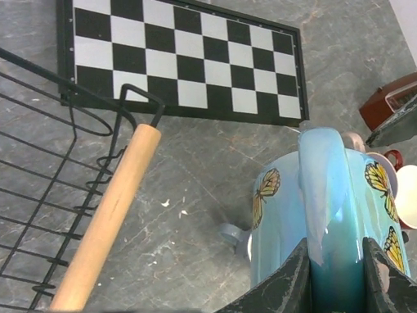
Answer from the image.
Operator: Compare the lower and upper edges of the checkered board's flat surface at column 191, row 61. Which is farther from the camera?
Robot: the upper edge
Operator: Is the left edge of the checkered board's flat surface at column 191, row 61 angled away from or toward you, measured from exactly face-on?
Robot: toward me
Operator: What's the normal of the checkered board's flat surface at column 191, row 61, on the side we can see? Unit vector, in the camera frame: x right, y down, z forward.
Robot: x=0.25, y=-0.26, z=-0.93
